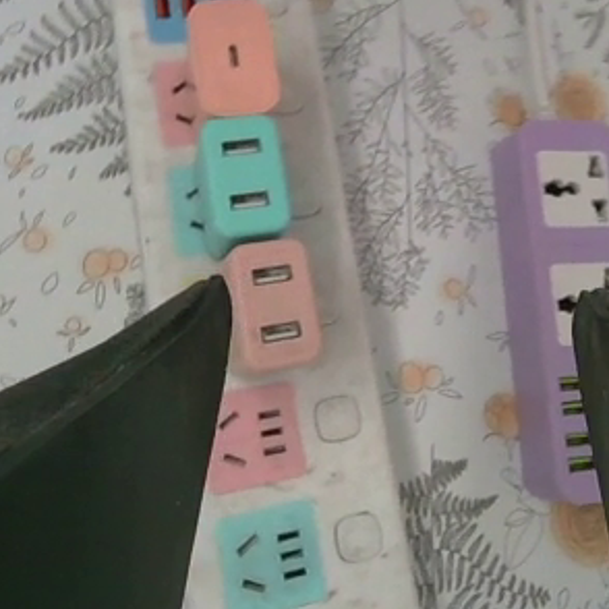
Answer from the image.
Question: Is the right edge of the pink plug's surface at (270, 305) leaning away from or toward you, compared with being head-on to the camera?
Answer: Away.

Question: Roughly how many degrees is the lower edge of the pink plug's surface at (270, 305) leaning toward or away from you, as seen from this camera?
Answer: 6° toward.

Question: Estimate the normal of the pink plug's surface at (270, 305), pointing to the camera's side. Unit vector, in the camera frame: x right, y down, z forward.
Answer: [0.18, -0.10, -0.98]

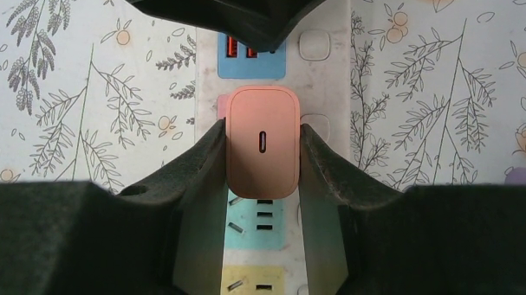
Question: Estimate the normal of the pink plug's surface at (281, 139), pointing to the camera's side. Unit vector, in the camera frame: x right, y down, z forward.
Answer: [-0.05, 0.14, -0.99]

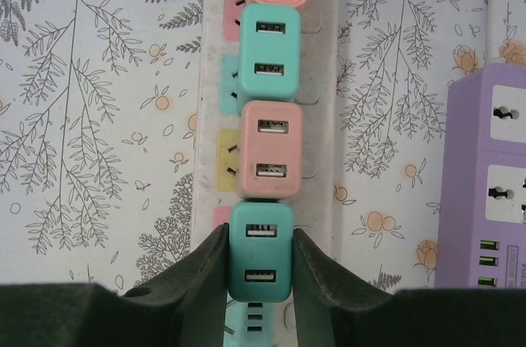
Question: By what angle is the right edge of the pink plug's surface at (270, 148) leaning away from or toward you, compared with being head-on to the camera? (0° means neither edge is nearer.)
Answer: 7° away.

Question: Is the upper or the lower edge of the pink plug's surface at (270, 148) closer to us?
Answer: Lower.

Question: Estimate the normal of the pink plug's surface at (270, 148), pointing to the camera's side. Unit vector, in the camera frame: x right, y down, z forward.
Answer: [0.09, -0.08, -0.99]

